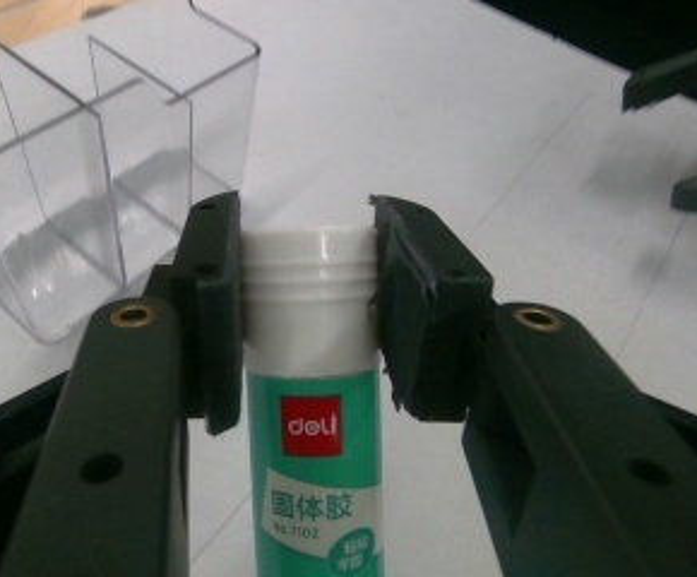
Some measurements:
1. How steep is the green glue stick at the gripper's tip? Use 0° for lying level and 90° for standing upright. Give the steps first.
Ends: upper 307,229; lower 323,576
Axis, lower to upper (right, down, forward): x=-0.04, y=-1.00, z=-0.04
Up: x=0.24, y=-0.57, z=-0.78
Result: 36°.
